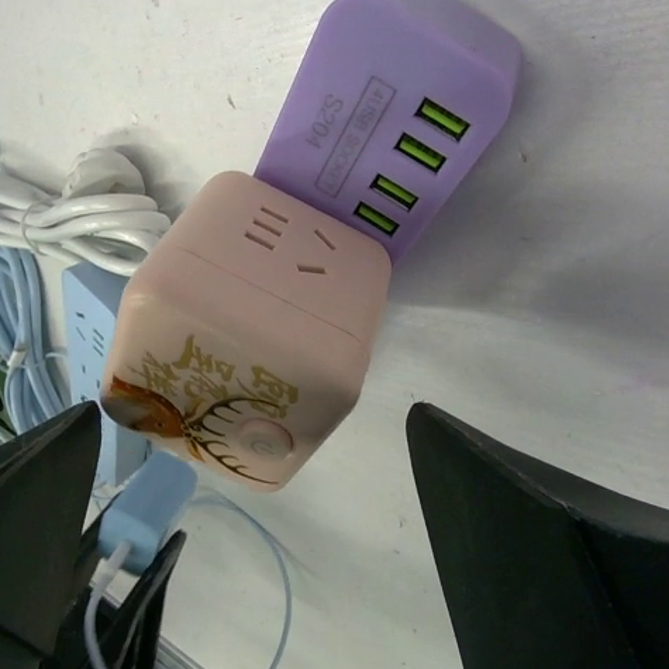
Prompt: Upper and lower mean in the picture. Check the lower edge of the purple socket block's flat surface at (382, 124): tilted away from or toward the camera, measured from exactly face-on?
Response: away

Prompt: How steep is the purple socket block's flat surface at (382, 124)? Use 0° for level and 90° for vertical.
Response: 19°

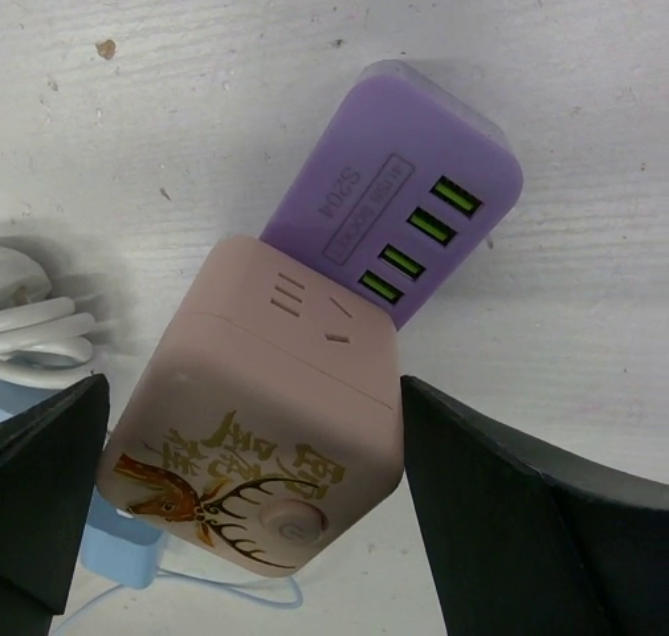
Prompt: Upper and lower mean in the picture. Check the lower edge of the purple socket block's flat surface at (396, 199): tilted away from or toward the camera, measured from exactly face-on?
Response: away

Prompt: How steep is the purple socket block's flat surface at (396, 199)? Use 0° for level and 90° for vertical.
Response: 2°

